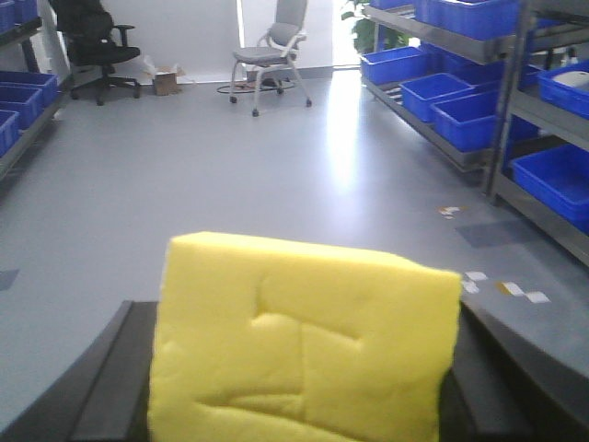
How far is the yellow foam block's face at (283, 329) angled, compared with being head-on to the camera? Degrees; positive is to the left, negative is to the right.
0
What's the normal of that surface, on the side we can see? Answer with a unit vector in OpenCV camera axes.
(0.02, 0.01, -1.00)
